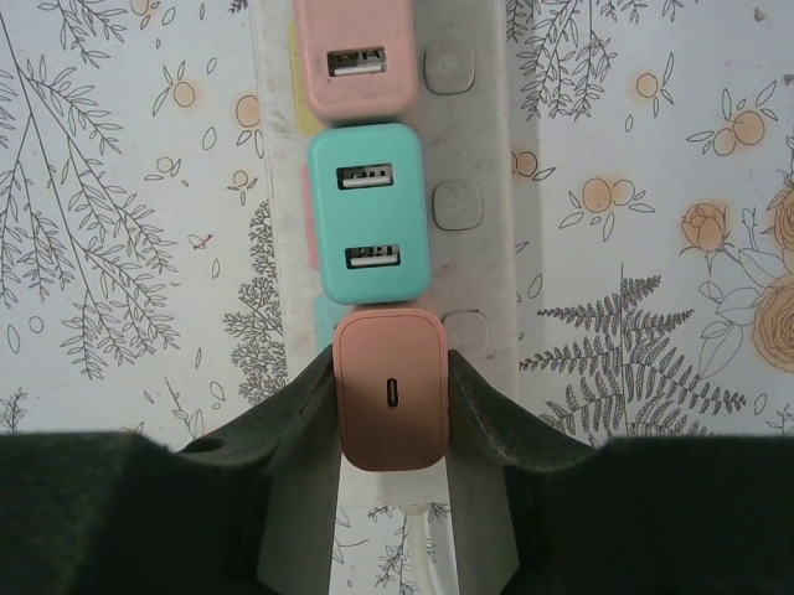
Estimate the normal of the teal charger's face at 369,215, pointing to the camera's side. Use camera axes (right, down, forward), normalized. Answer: (-0.01, 0.15, -0.99)
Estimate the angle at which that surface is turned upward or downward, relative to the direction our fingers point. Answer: 41 degrees upward
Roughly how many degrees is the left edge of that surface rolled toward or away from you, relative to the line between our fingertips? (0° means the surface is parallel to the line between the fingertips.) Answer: 0 degrees
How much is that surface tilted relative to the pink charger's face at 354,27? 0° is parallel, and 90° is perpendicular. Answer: 3 degrees
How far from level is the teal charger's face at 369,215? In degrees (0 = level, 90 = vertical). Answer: 1 degree
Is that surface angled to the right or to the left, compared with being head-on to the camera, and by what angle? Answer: 4 degrees to the left
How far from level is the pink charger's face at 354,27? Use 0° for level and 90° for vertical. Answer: 3 degrees
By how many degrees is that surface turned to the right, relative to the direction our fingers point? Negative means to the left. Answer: -1
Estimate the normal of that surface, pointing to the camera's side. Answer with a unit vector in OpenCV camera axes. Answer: (-0.03, 0.21, -0.98)
